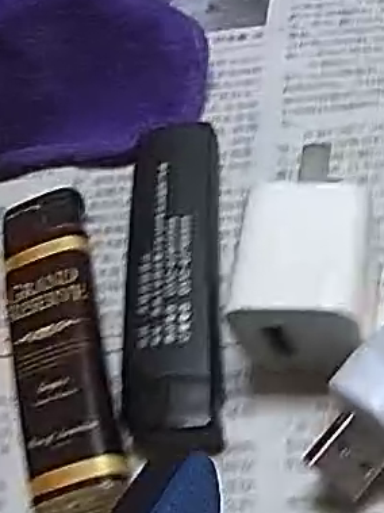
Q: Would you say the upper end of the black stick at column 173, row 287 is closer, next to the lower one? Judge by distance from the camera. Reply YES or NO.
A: NO
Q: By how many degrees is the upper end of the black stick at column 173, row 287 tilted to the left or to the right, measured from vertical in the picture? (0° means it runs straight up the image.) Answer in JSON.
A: {"direction": "right", "degrees": 1}
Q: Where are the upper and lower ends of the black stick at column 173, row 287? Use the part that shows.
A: column 180, row 122 and column 175, row 452
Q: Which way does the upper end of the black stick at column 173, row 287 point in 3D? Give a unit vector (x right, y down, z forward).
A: x=0.01, y=-0.84, z=0.55
